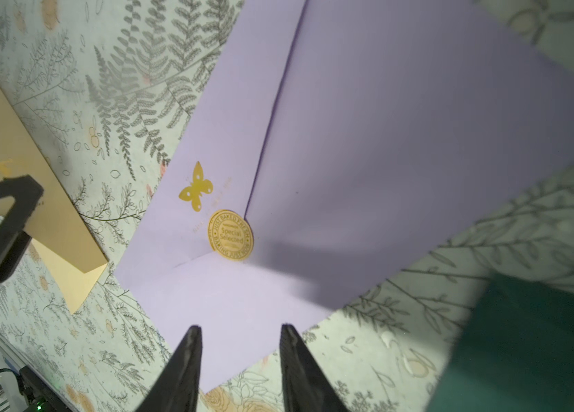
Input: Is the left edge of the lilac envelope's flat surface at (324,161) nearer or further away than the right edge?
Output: Further away
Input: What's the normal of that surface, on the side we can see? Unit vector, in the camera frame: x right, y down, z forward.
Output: [-0.30, 0.24, -0.92]
